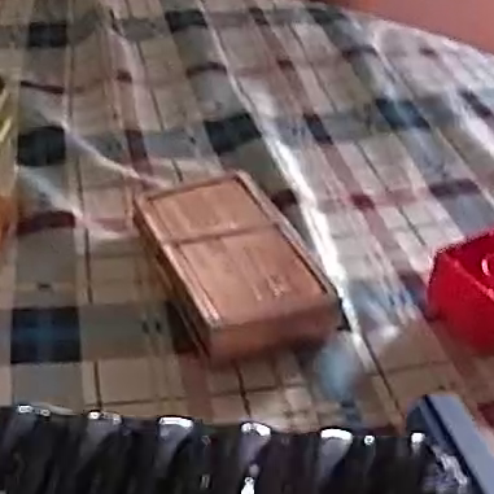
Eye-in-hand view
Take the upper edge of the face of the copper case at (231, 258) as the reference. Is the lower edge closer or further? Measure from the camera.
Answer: Closer
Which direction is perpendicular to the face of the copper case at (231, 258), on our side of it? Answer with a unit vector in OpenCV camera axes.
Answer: [0.05, -0.79, -0.61]
